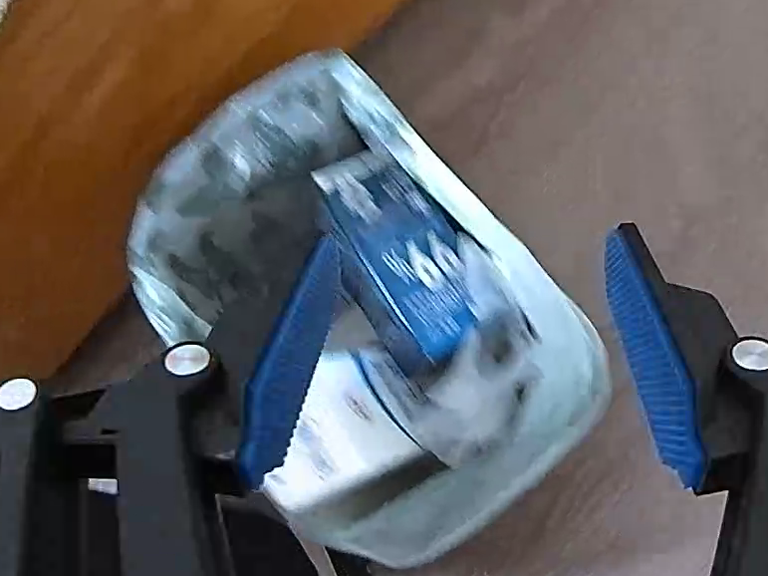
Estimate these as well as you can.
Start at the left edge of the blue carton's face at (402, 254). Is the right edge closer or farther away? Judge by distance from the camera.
Farther away.
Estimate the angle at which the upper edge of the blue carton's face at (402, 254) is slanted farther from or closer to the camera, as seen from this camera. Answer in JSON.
{"direction": "farther", "degrees": 22}
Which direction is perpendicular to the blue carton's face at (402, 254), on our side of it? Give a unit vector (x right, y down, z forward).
x=0.11, y=-0.31, z=-0.94
